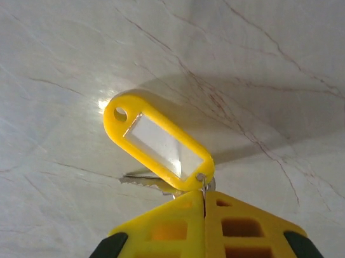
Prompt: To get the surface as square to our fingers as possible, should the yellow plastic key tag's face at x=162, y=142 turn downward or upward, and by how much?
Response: Turn it 1° up.

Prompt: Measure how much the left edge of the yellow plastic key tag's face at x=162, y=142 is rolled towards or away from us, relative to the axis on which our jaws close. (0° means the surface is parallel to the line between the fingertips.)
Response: 2° away.

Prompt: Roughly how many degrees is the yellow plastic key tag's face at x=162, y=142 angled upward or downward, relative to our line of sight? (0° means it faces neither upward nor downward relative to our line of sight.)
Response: 35° down.

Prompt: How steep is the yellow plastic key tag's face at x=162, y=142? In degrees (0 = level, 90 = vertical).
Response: 2°.

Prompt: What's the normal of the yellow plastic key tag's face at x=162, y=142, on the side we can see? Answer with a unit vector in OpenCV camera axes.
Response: (-0.14, 0.52, -0.84)

